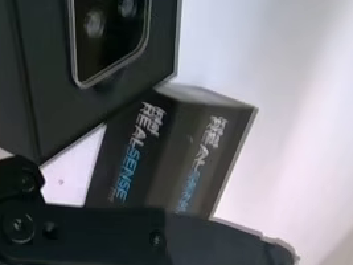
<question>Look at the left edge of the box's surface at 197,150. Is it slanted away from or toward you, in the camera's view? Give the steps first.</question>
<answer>Normal (right, down, forward): x=0.79, y=0.35, z=-0.51
Result: Toward me</answer>
